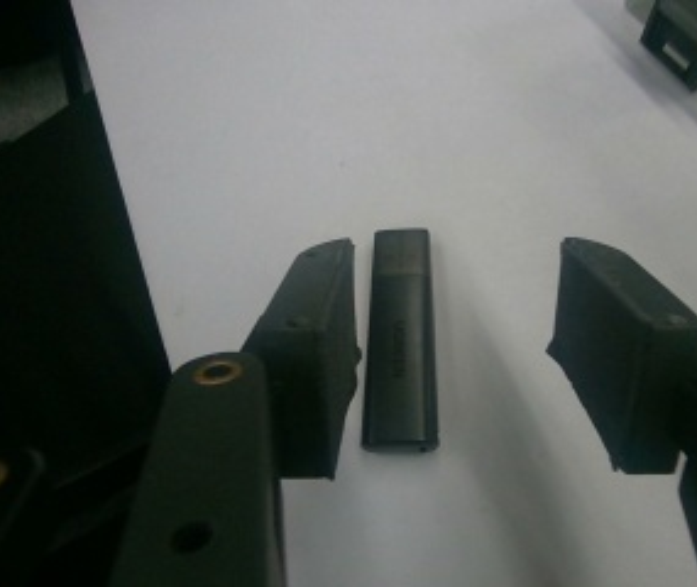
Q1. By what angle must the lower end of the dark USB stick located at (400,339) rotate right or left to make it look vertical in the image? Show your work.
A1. Ends: lower (400,451); upper (400,230)
Result: 0°

